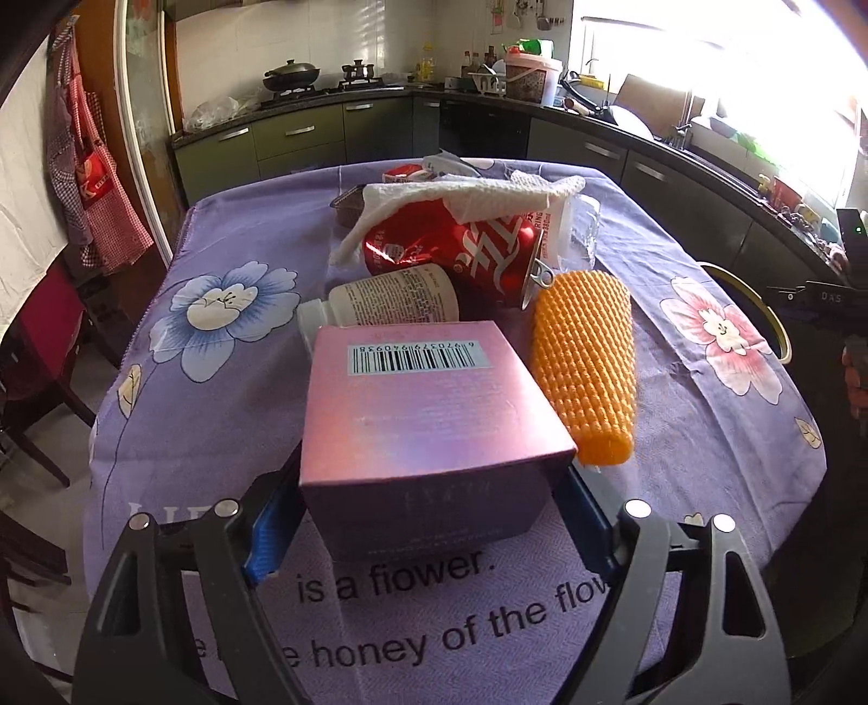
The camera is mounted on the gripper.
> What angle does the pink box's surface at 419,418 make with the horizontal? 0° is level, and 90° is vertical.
10 degrees
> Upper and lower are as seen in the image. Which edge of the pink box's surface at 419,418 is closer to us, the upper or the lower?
the lower edge
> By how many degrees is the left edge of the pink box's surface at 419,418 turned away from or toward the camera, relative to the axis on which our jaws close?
toward the camera by 2 degrees
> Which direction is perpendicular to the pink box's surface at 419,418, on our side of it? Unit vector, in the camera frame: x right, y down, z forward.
x=0.06, y=-0.78, z=-0.62
